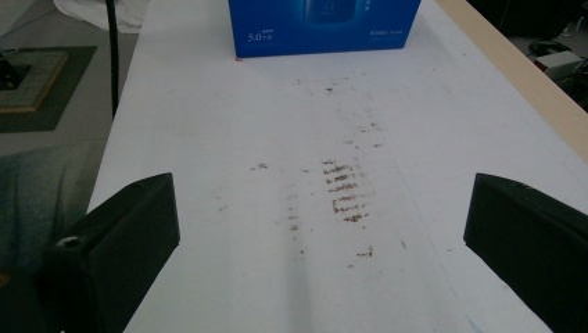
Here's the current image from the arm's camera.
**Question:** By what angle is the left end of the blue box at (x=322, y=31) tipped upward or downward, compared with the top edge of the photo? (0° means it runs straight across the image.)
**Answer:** down by 1°

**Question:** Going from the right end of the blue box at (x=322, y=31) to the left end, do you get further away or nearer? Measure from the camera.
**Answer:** nearer

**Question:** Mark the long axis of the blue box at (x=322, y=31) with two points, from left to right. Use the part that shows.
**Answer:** (x=232, y=33) and (x=416, y=29)

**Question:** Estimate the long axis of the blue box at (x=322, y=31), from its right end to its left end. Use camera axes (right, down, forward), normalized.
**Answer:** [-0.99, 0.08, -0.13]

